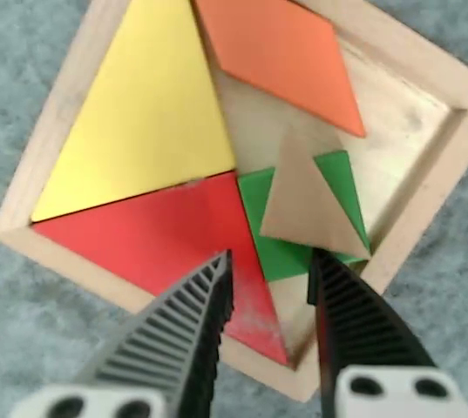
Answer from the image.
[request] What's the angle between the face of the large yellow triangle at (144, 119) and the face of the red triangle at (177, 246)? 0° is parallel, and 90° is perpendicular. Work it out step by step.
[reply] Normal (right, down, forward): [-0.16, 0.22, -0.96]
Other normal: [-0.13, 0.23, -0.97]
Result: 2°
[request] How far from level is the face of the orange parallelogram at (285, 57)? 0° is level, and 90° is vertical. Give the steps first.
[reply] Normal (right, down, forward): [-0.11, 0.21, -0.97]
Up: [-0.16, 0.23, -0.96]
Result: 3°
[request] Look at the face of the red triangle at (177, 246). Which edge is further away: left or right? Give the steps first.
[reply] Normal (right, down, forward): [-0.13, 0.23, -0.97]
Result: The left edge
